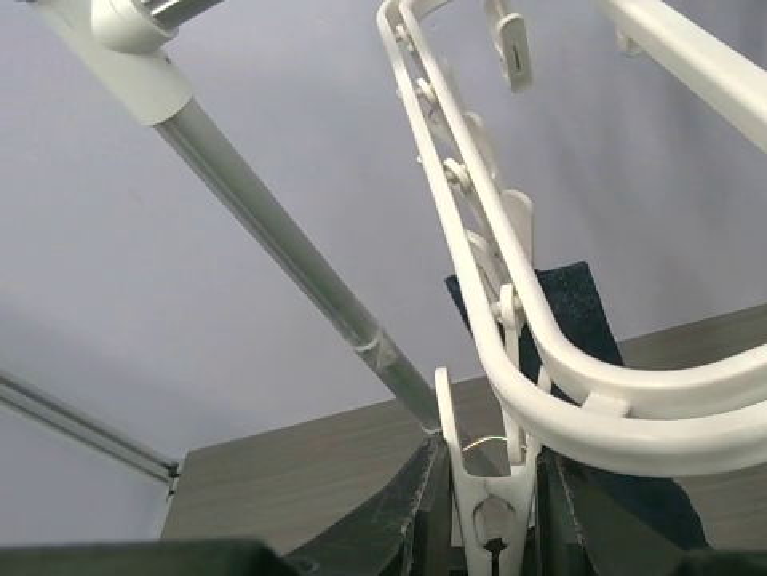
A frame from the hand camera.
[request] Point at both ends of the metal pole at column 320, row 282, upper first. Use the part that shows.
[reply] column 176, row 111 and column 441, row 426
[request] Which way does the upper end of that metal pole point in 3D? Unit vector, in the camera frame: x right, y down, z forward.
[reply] (-0.46, -0.64, -0.61)
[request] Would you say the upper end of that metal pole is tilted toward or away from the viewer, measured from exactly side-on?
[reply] toward
